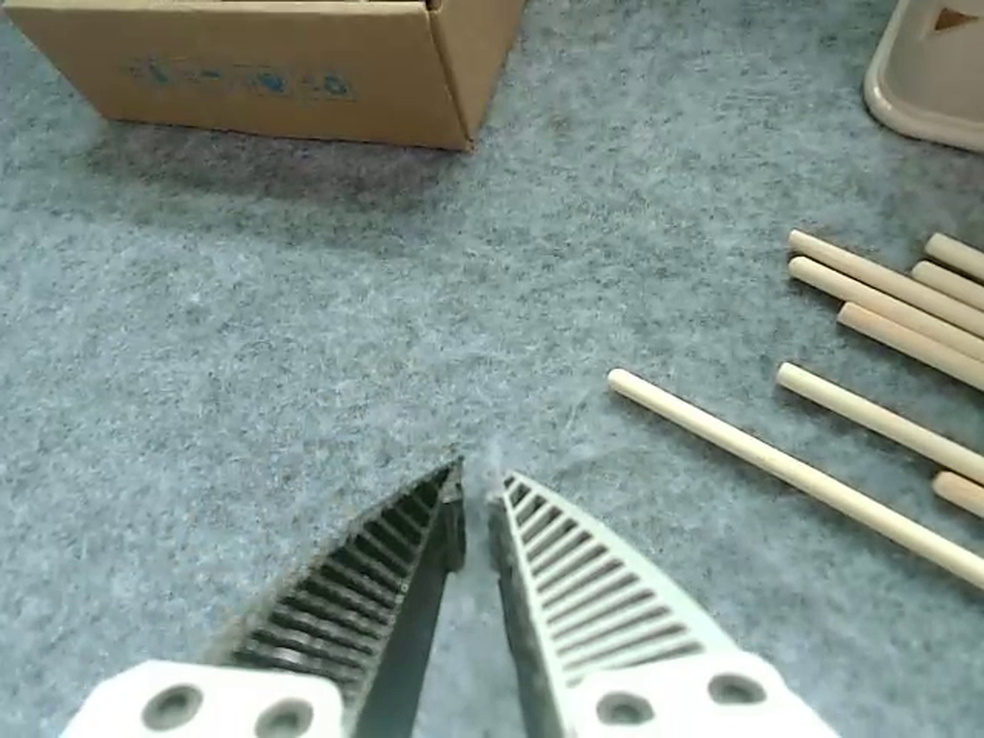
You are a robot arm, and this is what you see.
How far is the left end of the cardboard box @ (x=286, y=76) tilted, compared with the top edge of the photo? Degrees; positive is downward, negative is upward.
-2
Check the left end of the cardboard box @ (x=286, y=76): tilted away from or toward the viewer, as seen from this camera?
away from the viewer
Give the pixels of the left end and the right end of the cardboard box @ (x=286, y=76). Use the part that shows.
(x=12, y=68) and (x=520, y=86)
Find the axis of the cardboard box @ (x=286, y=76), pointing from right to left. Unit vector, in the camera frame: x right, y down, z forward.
(-0.96, -0.14, 0.24)
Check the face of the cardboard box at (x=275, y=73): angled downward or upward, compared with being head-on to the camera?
downward
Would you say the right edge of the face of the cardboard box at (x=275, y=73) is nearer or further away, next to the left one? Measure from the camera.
nearer
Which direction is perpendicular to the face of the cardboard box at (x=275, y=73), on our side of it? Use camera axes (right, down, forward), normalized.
(-0.25, 0.89, -0.39)
